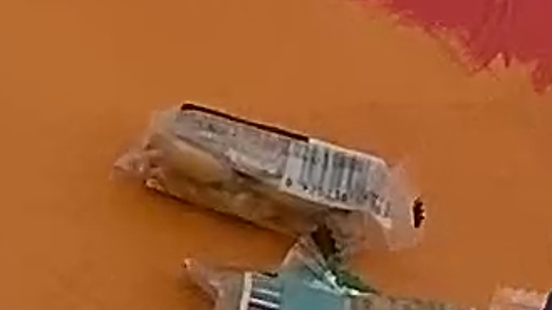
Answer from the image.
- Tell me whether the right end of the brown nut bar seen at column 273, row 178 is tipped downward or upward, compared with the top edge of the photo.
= downward
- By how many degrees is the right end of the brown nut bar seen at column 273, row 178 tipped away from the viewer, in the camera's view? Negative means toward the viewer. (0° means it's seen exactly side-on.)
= 1
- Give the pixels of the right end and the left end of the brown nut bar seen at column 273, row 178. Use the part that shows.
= column 420, row 216 and column 125, row 137
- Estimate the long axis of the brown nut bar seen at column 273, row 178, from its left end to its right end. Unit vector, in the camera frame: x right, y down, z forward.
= [0.97, 0.26, 0.02]
